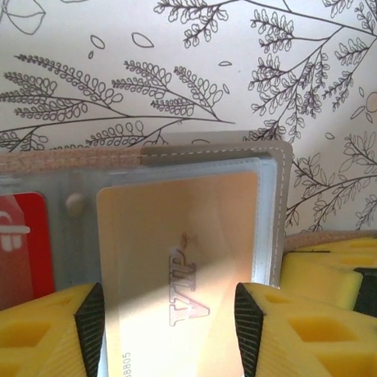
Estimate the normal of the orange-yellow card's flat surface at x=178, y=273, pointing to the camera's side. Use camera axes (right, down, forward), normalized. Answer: (0.46, 0.25, -0.85)
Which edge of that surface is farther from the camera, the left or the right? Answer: the right edge
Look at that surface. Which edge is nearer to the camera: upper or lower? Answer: the upper edge
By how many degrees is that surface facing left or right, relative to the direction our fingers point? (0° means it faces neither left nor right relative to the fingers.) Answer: right by 24 degrees
